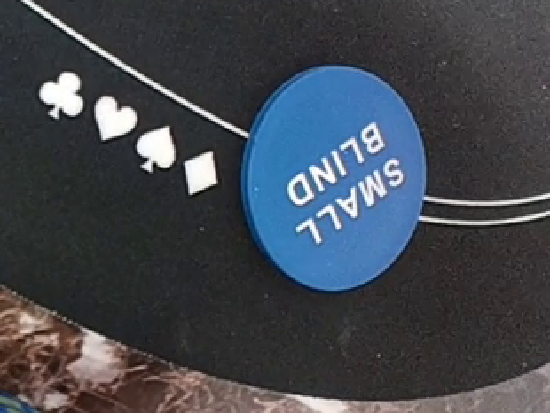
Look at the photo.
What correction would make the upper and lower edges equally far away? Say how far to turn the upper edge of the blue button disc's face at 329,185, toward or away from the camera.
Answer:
Turn it 4° away from the camera.
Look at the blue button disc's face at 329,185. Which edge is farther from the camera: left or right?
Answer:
Right.
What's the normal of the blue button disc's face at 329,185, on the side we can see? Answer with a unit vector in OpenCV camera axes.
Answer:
x=0.43, y=0.10, z=-0.90
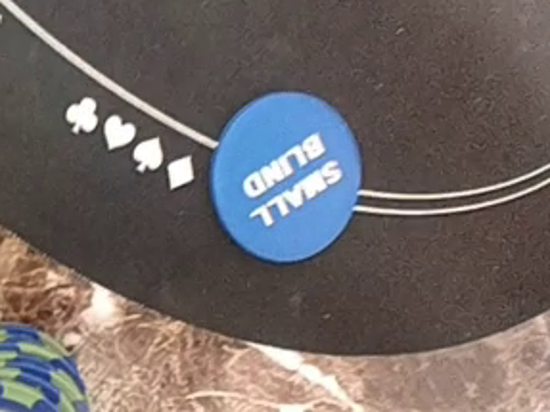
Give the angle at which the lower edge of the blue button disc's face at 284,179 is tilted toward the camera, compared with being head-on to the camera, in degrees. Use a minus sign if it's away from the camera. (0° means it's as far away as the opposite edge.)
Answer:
-2
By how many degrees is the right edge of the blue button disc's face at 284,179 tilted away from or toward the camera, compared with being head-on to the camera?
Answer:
23° away.
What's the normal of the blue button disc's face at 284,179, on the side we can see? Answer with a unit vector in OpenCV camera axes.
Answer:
x=0.37, y=0.08, z=-0.93
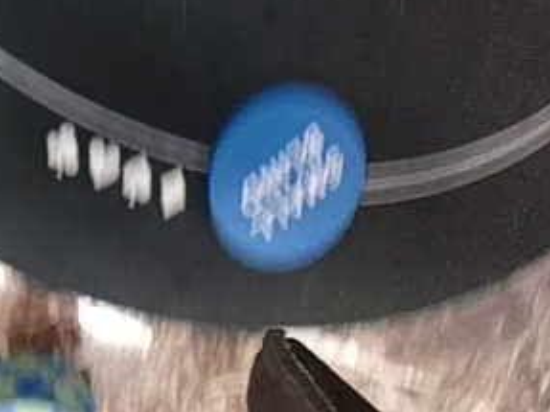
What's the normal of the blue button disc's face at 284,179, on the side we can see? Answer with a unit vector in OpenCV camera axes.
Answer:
x=0.34, y=0.25, z=-0.91
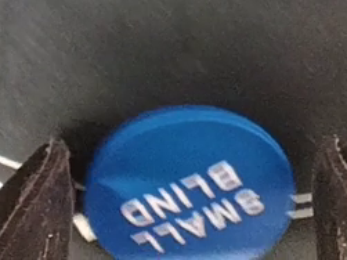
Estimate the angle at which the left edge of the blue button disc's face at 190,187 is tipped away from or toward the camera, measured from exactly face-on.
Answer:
4° toward.
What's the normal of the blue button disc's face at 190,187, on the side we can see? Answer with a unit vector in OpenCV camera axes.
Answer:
x=0.03, y=0.37, z=-0.93
